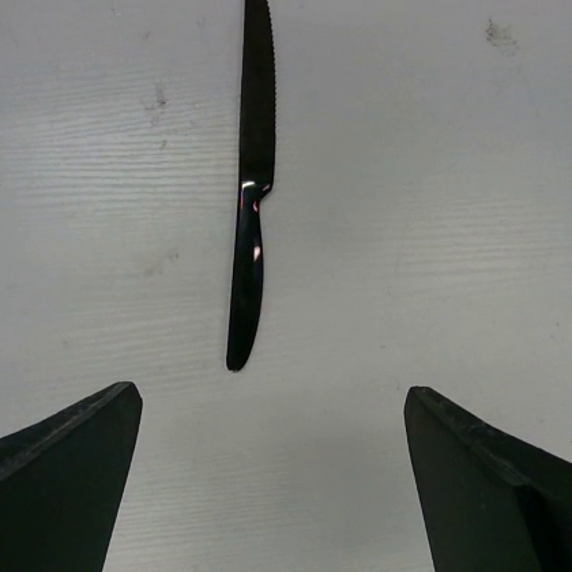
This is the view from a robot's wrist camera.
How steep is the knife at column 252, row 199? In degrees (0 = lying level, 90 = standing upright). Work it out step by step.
Ends: upper column 265, row 0; lower column 241, row 371
Axis, lower to upper (right, down, forward): [0.07, -1.00, 0.01]
Up: [0.11, 0.00, -0.99]
Result: 0 degrees

